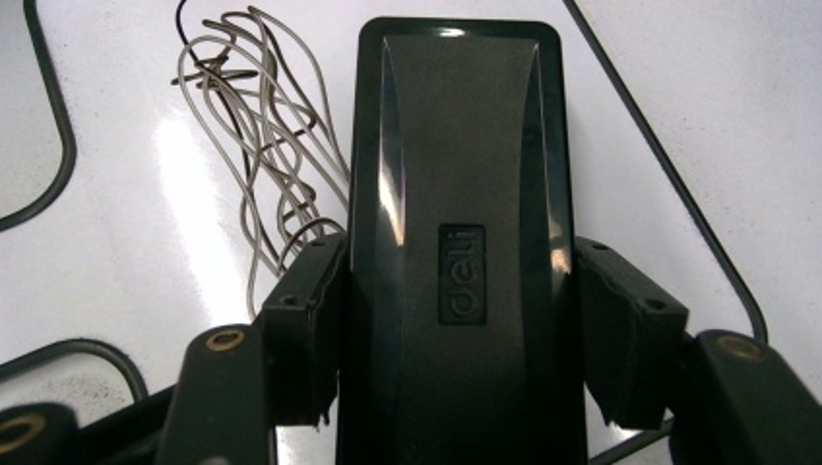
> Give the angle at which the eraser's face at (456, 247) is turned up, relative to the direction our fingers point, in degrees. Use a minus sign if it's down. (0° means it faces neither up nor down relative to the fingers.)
30
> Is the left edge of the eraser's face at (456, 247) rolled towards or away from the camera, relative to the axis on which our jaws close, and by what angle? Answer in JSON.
{"direction": "away", "degrees": 1}
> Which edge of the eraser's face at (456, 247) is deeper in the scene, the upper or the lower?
upper
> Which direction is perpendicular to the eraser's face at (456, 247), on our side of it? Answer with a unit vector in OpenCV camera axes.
(-0.01, -0.21, -0.98)
